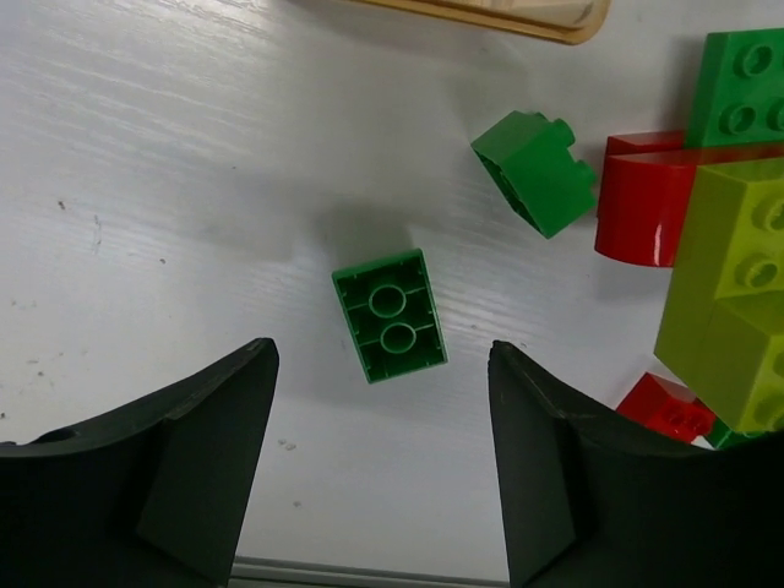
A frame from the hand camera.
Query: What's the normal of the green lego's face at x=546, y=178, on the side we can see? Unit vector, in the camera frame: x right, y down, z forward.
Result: x=0.13, y=0.43, z=-0.89
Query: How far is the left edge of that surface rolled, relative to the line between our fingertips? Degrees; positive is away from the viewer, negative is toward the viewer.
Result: -8
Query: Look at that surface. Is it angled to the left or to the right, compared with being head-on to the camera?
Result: To the right
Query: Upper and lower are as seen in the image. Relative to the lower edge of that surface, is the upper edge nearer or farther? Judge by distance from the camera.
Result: Nearer
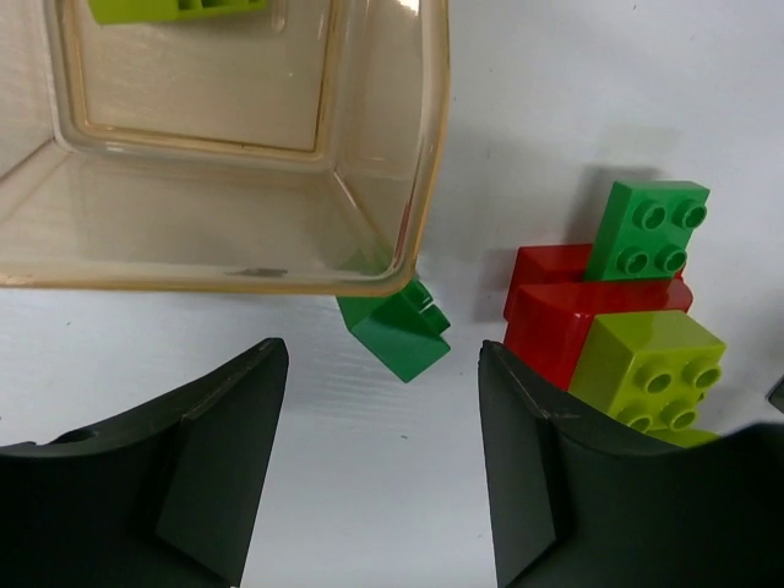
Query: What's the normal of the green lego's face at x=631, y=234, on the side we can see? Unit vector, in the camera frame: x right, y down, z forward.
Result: x=0.23, y=0.51, z=-0.83
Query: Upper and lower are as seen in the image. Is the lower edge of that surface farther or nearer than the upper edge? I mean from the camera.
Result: Farther
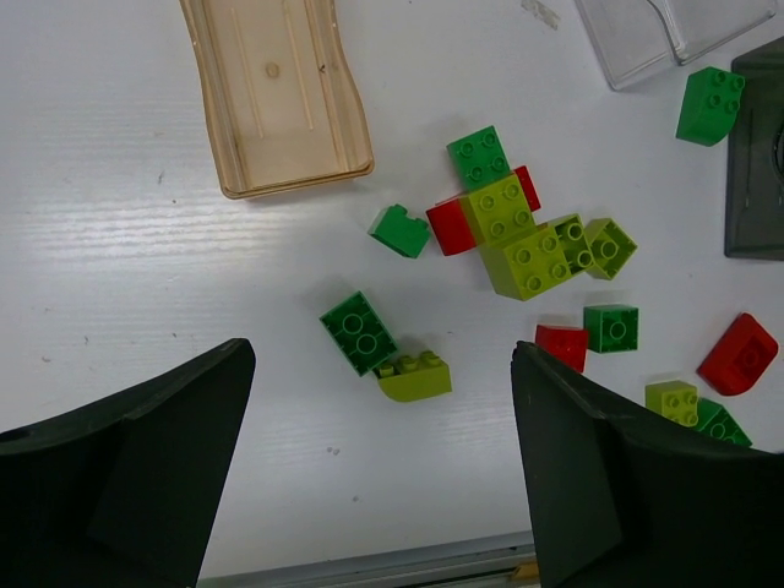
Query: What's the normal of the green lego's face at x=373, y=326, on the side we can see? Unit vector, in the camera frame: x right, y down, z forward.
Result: x=0.18, y=0.11, z=-0.98
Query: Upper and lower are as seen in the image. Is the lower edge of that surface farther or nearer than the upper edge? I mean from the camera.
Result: Farther
